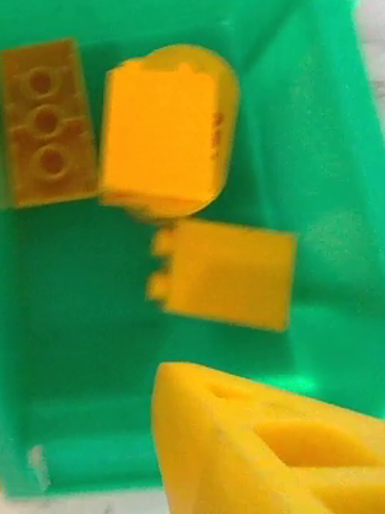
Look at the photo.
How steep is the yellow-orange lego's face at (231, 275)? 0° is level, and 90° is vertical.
4 deg
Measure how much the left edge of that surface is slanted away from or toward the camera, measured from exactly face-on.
toward by 13 deg
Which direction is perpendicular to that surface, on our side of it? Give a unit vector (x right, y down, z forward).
x=0.16, y=-0.01, z=-0.99
